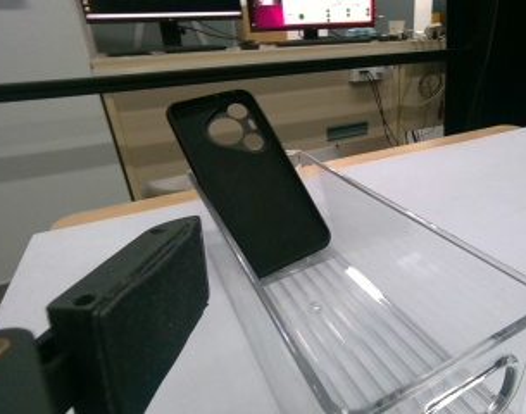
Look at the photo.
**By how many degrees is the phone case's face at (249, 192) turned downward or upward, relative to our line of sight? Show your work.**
Normal (right, down, forward): (0.15, -0.41, -0.90)
Result: 27 degrees up

